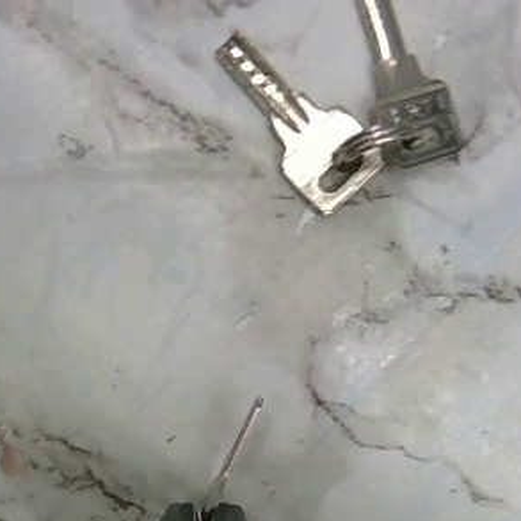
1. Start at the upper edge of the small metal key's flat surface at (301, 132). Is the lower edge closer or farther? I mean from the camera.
Closer.
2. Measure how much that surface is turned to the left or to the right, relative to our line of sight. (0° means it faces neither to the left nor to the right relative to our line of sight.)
Right by 6°.
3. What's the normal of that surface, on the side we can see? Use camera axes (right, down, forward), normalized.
[0.05, -0.09, -1.00]
